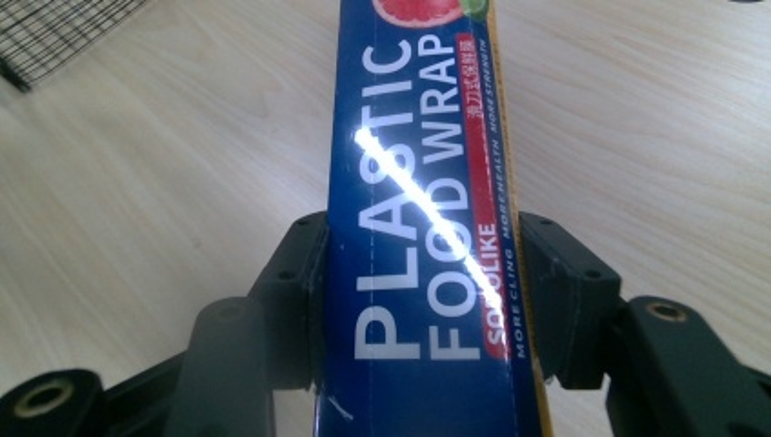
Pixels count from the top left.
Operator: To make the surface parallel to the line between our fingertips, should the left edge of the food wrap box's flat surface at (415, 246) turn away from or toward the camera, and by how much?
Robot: Turn it toward the camera by 10 degrees
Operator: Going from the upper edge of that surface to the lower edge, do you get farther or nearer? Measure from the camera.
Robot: Nearer
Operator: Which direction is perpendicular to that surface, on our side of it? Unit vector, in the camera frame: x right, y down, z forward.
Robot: x=-0.17, y=-0.39, z=-0.91
